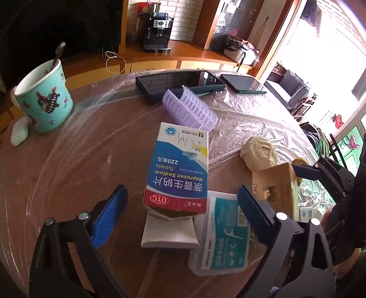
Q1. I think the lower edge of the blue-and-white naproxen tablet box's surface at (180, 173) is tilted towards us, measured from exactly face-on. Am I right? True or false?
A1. true

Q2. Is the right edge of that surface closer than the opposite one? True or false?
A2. false

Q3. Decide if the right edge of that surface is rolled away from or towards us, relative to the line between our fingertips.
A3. away

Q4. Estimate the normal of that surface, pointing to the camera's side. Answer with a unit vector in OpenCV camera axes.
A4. x=0.20, y=-0.52, z=-0.83

